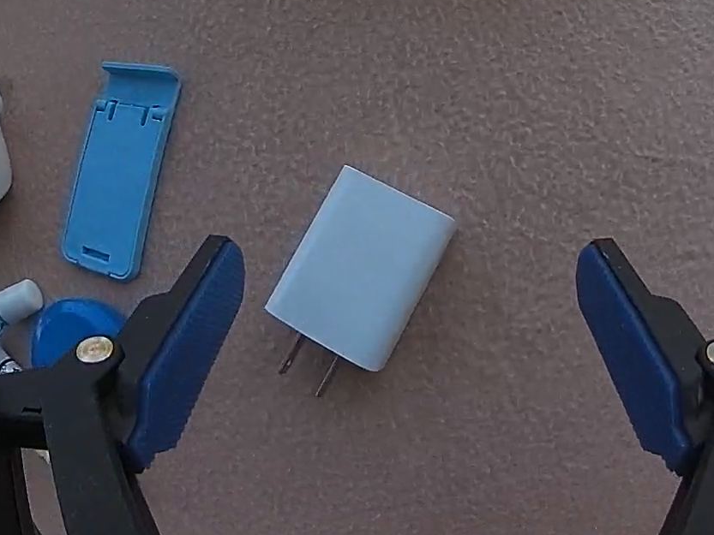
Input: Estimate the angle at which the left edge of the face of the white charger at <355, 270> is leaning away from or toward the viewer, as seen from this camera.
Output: 11 degrees away.
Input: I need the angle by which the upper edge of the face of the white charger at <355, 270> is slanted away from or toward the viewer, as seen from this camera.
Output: 3 degrees away.
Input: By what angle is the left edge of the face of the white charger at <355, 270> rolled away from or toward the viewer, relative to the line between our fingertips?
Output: 6 degrees away.
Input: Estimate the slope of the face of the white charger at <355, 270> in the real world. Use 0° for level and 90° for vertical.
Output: 1 degree.
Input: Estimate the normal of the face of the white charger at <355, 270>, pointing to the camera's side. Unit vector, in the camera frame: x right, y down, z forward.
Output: (-0.20, -0.05, -0.98)
